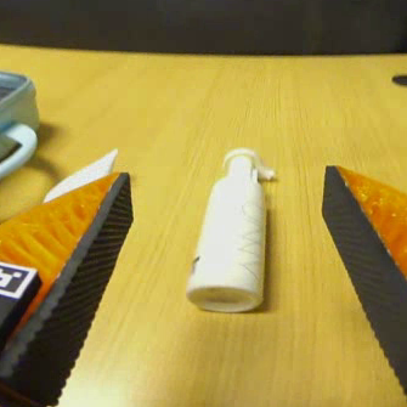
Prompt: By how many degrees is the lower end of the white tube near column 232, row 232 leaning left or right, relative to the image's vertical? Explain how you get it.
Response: Ends: lower column 220, row 311; upper column 243, row 149
Result: left by 8°

